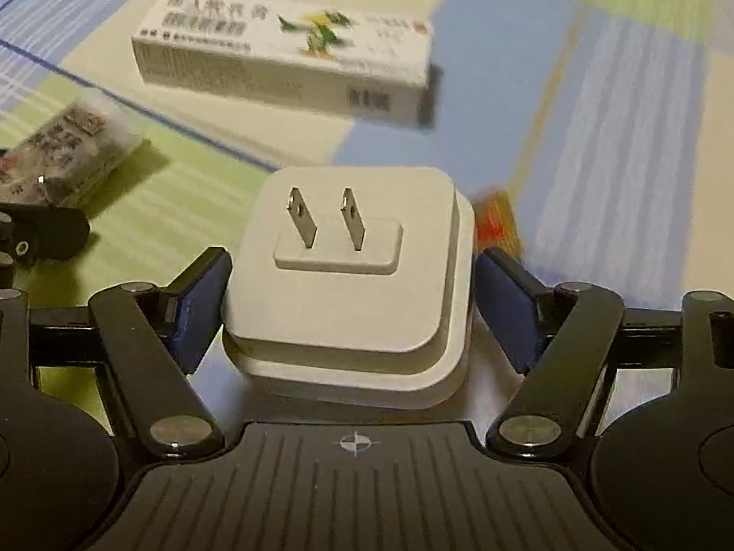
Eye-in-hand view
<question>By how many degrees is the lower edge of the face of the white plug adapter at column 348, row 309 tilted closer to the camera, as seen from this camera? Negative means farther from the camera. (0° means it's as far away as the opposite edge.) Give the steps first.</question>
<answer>Normal (right, down, forward): x=-0.08, y=-0.51, z=-0.86
Result: 27</answer>
